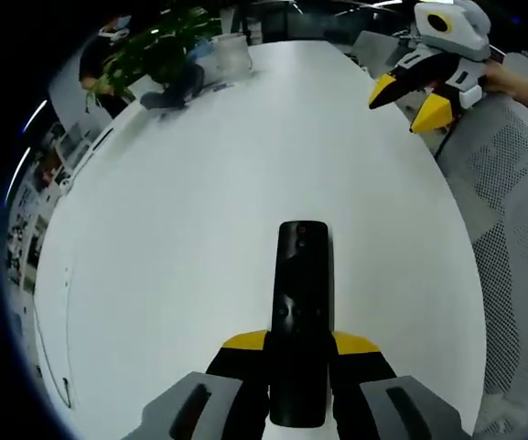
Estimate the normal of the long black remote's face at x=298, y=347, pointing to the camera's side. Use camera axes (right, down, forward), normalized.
x=-0.18, y=-0.58, z=-0.79
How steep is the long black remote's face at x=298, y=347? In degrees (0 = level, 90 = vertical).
5 deg.
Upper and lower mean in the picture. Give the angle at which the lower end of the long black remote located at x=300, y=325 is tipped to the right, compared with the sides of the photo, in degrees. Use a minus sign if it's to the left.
-3
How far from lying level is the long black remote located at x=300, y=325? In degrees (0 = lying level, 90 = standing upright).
4 deg.
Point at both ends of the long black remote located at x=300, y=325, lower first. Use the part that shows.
x=294, y=427 and x=306, y=220
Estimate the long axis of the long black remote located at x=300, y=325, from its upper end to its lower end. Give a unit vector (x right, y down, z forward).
x=-0.16, y=0.82, z=-0.55
